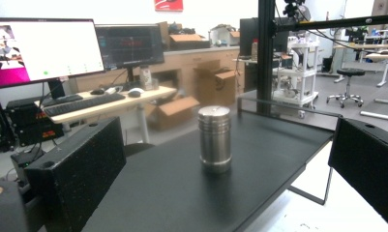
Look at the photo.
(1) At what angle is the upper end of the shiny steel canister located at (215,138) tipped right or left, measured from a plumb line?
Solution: 2° left.
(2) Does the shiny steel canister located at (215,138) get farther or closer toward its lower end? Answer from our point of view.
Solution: Farther.
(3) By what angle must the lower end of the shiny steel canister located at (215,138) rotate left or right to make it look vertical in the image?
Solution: Turn it 4° left.
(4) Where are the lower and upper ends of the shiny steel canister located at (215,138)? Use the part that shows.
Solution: (217,172) and (212,105)
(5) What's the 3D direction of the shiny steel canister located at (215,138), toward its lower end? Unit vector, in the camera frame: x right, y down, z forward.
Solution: [0.09, 0.95, 0.31]
